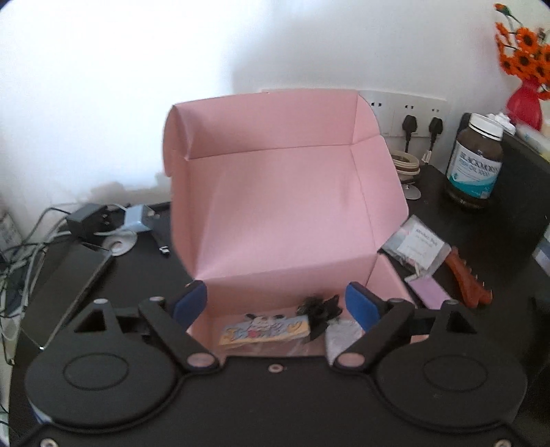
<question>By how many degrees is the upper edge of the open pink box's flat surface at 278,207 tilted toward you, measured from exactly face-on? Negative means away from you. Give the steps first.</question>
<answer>Normal (right, down, forward): [0.10, -0.24, -0.97]
Result: -17</answer>
